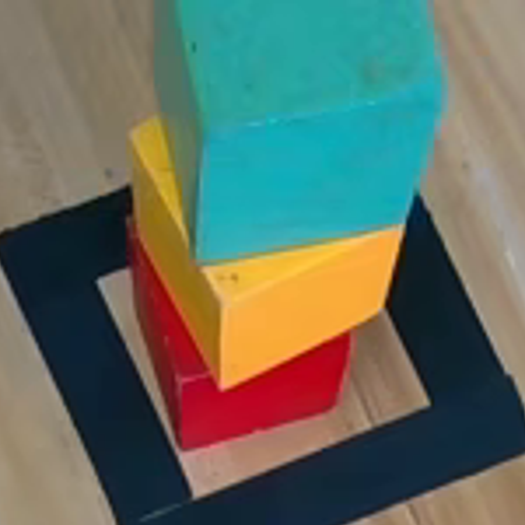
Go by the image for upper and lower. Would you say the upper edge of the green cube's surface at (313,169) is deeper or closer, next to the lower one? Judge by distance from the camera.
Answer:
closer
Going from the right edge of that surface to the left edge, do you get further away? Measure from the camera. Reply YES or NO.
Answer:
NO
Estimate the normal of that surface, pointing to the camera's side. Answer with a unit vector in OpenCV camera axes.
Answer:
x=0.24, y=0.85, z=-0.47
